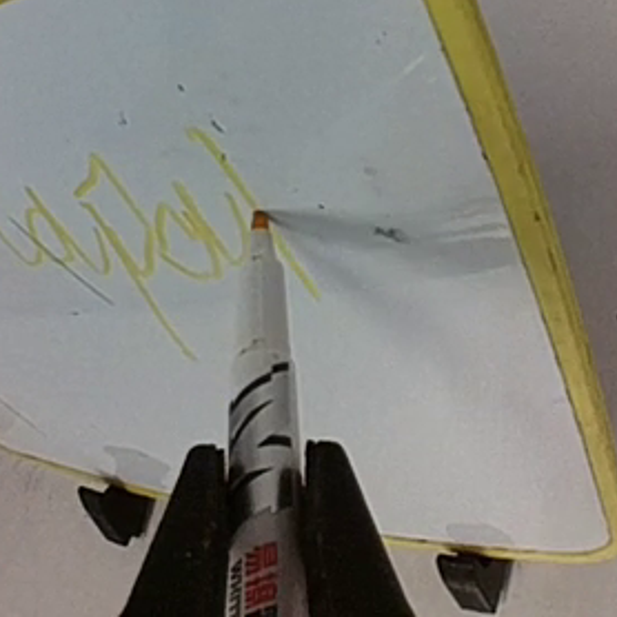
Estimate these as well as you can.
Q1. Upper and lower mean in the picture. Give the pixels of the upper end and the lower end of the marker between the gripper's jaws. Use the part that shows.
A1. (260, 211) and (267, 616)

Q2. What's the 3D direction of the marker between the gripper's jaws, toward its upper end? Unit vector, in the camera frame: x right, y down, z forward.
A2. [-0.06, -0.62, 0.78]

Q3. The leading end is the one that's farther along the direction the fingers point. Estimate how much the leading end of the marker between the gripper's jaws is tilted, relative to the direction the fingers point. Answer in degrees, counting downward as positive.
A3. 5

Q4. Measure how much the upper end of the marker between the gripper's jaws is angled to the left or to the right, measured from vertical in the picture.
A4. 1° to the left

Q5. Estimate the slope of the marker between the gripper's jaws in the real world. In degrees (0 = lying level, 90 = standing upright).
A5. 24°

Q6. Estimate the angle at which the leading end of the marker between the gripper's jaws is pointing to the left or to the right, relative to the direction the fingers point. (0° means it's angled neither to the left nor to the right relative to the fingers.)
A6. 1° to the left

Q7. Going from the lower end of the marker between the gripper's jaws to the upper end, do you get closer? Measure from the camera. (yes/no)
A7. no

